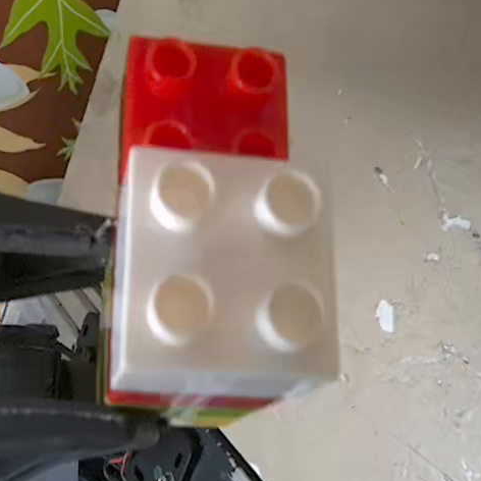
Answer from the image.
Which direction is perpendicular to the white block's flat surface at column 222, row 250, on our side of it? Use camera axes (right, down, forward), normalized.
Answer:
(0.12, -0.23, -0.97)
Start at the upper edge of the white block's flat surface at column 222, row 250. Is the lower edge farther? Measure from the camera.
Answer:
No
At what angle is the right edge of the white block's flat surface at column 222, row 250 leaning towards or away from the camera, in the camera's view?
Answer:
Away from the camera by 5°
